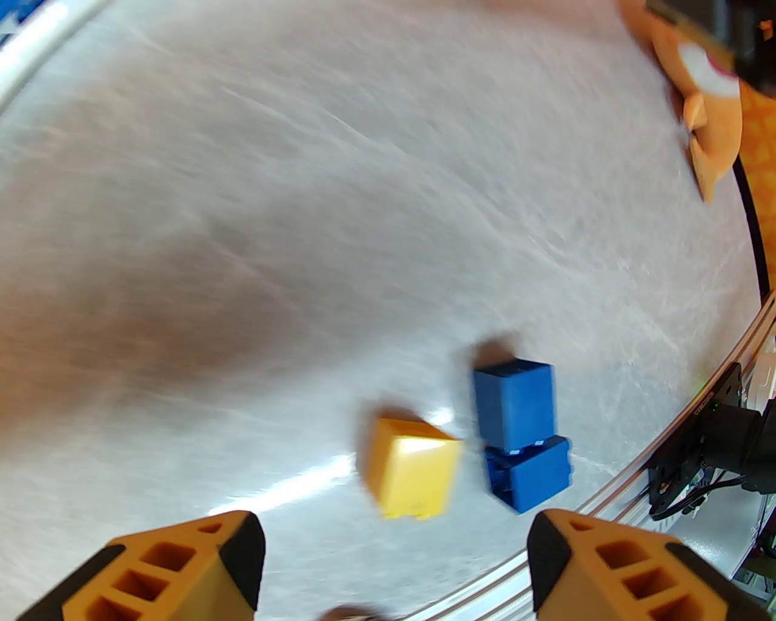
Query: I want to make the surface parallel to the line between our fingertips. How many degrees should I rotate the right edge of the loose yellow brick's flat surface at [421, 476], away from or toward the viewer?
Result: turn it 12° toward the viewer
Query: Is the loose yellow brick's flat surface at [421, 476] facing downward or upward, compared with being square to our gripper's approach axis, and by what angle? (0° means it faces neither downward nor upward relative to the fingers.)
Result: 23° upward
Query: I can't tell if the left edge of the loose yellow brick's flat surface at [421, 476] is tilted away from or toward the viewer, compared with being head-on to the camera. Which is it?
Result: toward the viewer
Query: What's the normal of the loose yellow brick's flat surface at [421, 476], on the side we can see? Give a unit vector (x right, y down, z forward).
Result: (0.26, 0.04, -0.97)
